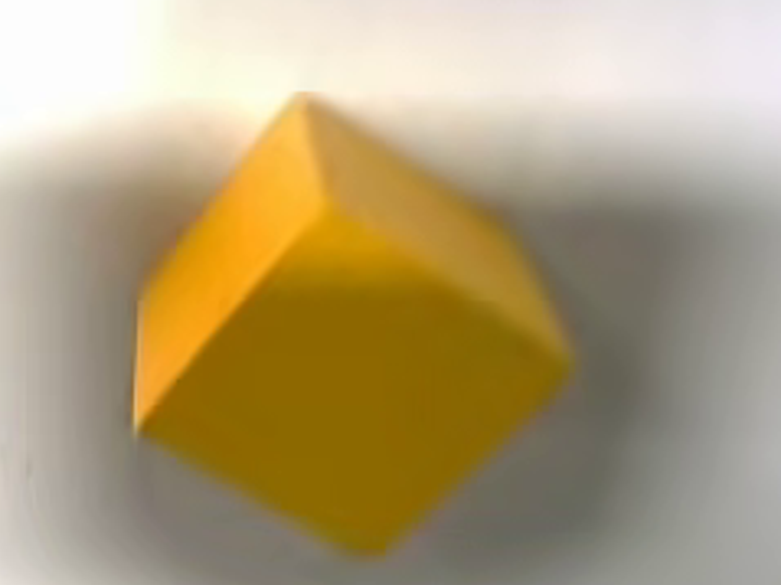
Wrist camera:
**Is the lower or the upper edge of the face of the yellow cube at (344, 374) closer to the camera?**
upper

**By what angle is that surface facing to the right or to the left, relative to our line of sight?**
7° right

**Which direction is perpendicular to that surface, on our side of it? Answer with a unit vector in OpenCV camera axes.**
(0.14, 0.44, -0.89)

